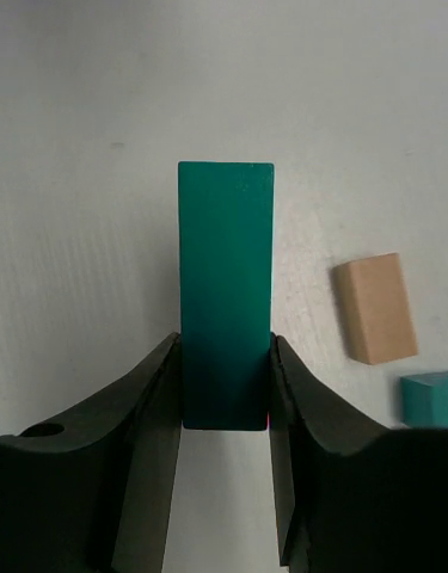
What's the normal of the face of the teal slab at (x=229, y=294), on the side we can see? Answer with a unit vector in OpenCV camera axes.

[0.02, 0.15, -0.99]

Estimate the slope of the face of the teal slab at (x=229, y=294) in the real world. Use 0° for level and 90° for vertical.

11°

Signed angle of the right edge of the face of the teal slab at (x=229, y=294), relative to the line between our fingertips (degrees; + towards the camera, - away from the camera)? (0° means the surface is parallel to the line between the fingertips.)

-4

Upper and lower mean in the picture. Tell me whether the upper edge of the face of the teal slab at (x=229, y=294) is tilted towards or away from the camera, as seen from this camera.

Towards

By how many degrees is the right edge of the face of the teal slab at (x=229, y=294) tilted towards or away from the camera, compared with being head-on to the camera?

2° away

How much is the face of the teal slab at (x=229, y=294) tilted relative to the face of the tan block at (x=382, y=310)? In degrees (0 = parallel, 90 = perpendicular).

11°

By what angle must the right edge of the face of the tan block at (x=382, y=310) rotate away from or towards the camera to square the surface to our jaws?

Turn it 4° towards the camera

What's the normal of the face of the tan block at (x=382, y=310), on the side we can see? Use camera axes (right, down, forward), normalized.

[0.02, -0.05, -1.00]

